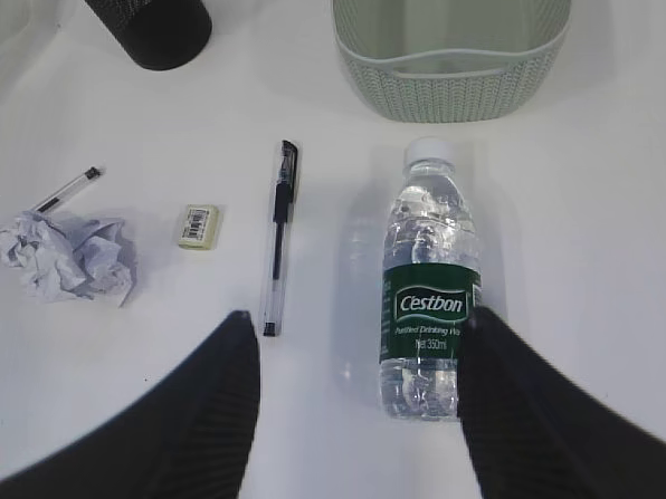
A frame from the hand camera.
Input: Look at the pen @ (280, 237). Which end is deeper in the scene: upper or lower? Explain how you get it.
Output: Ends: lower (270, 335); upper (289, 141)
Axis, upper to lower (right, down, forward): [-0.06, 0.97, -0.25]
Result: the upper end
